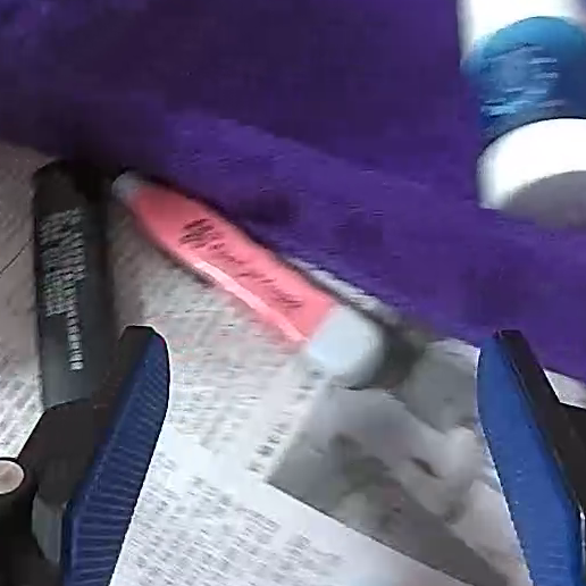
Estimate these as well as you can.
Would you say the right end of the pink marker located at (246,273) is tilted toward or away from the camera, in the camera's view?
Toward
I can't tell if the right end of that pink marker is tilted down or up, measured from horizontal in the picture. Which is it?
Down
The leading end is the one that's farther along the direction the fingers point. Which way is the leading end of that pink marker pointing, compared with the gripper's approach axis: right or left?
Left
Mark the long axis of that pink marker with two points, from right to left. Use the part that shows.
(378,366) and (117,176)
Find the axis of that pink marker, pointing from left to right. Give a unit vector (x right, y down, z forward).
[0.76, 0.53, -0.38]
